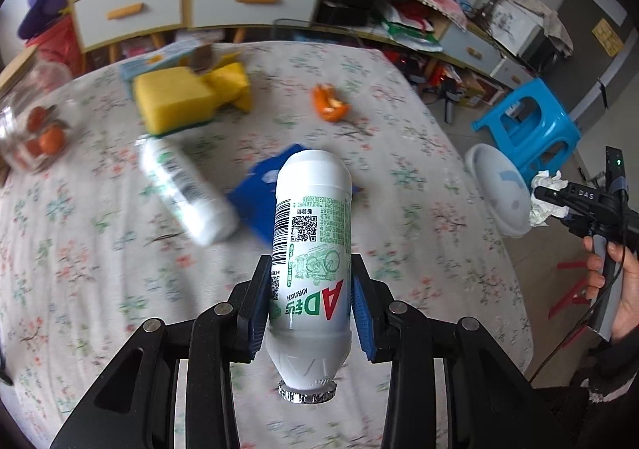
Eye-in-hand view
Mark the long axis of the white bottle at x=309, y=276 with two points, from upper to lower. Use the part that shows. x=314, y=149 and x=305, y=400
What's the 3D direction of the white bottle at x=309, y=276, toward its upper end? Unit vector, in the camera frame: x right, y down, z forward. [0.02, -0.95, 0.31]
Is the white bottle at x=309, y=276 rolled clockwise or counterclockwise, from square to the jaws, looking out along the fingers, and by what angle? 3° clockwise
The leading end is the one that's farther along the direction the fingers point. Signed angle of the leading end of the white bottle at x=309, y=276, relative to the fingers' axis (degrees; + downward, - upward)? -51
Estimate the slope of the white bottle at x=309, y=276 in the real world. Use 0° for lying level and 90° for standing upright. 4°
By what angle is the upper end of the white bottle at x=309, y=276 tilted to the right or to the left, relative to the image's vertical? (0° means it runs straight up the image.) 2° to the right
